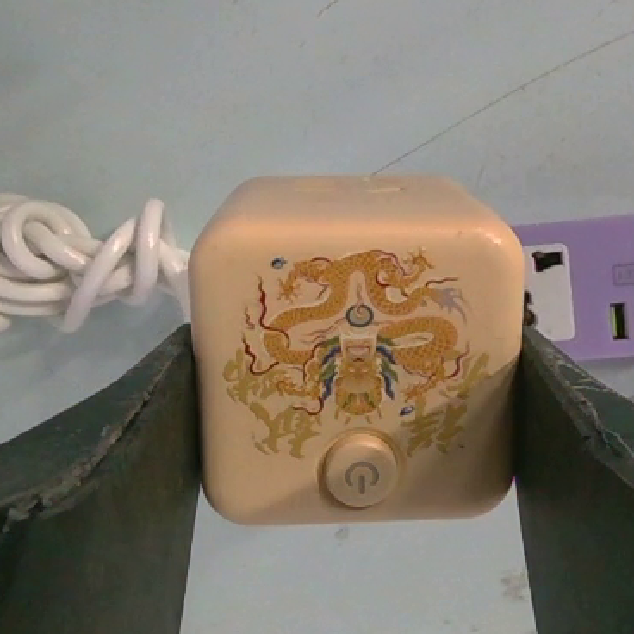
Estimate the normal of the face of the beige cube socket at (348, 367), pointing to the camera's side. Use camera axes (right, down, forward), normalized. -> [-0.01, 0.29, -0.96]
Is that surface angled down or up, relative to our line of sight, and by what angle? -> 21 degrees down.
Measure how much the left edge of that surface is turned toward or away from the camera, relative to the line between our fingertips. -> 4 degrees toward.
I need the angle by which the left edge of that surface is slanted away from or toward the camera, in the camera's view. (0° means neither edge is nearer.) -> 2 degrees toward.
